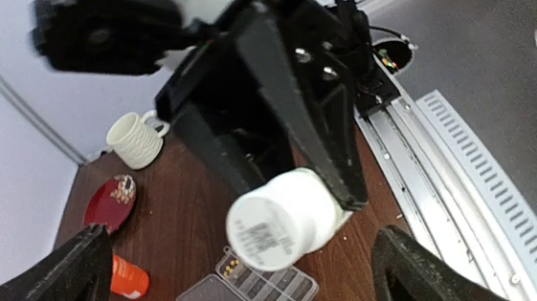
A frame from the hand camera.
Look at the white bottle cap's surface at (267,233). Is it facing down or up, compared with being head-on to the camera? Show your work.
Normal (right, down, forward): [-0.49, 0.12, -0.86]
Result: down

